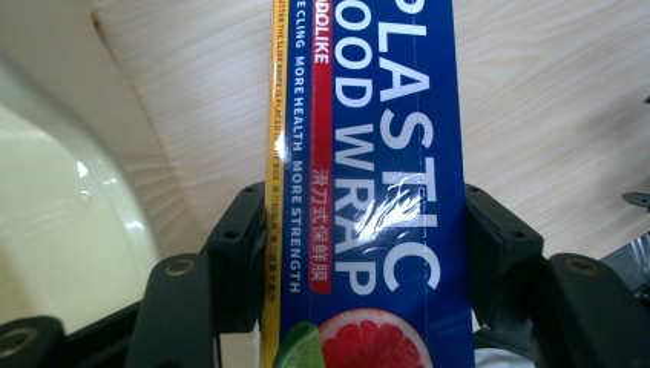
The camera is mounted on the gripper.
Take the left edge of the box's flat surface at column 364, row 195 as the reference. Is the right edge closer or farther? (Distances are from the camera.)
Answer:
Farther
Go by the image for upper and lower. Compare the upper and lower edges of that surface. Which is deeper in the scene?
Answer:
Upper
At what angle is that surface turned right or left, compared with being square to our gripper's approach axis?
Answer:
Right by 5°
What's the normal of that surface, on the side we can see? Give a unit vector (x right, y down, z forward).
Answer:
(0.08, -0.21, -0.98)
